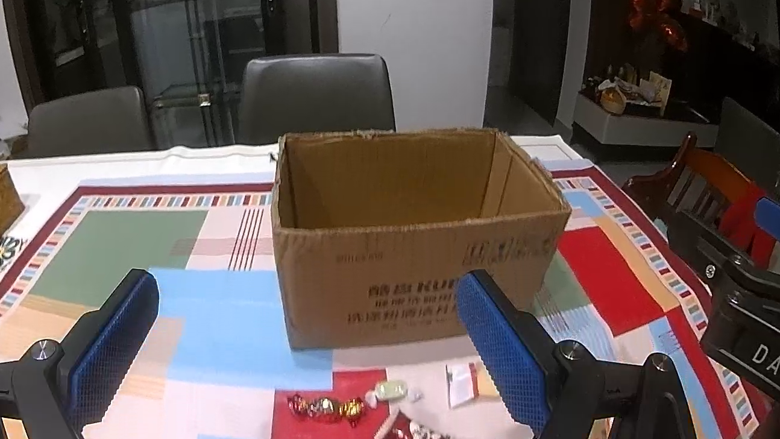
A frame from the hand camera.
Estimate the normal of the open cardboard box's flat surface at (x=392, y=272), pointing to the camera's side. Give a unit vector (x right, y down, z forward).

[0.17, 0.63, -0.76]

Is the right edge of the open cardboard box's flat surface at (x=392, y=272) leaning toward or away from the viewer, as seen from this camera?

Away.

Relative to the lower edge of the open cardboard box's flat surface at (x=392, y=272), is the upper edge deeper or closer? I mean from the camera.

Closer.

